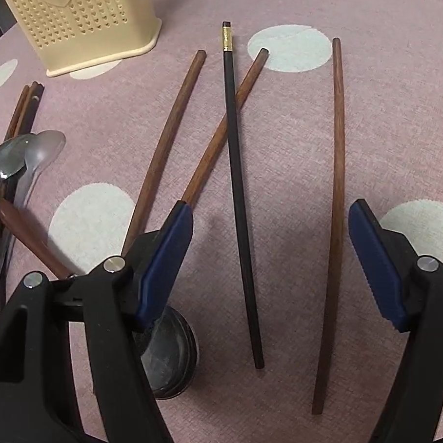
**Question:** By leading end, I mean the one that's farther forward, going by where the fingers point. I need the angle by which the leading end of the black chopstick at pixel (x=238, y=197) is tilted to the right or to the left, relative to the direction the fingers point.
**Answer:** 10° to the left

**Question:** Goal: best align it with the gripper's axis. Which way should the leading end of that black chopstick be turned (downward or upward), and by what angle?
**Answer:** turn it 36° downward

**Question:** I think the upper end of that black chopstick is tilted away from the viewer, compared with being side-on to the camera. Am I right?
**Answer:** yes

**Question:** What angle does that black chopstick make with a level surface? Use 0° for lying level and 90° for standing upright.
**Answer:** 1°

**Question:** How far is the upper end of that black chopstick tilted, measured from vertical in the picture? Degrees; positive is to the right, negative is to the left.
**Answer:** -6

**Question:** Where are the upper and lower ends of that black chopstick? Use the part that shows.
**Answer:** (x=226, y=21) and (x=260, y=369)

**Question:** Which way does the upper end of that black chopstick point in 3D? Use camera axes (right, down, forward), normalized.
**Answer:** [-0.06, -0.93, 0.37]

